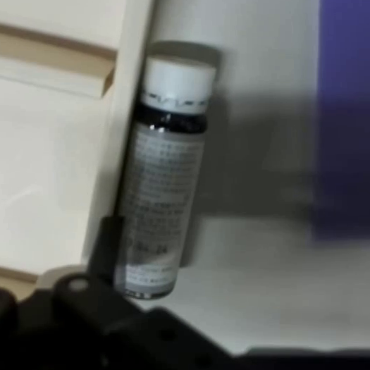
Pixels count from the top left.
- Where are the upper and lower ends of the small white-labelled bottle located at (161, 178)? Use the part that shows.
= (178, 57) and (144, 298)
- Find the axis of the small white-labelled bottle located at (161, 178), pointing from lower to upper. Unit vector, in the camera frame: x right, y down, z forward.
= x=0.15, y=-0.94, z=-0.30
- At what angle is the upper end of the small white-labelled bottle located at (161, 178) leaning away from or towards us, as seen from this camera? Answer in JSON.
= {"direction": "towards", "degrees": 18}
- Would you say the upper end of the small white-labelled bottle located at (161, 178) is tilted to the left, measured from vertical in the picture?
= no
